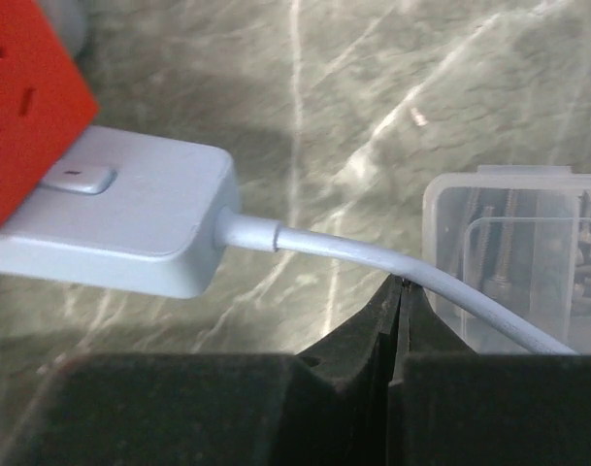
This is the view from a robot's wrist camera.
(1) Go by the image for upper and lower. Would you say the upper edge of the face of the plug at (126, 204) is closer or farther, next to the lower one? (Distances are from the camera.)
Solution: Farther
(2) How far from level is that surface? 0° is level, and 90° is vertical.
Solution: 46°
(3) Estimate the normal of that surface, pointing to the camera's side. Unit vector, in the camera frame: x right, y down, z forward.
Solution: [-0.04, -0.52, -0.85]
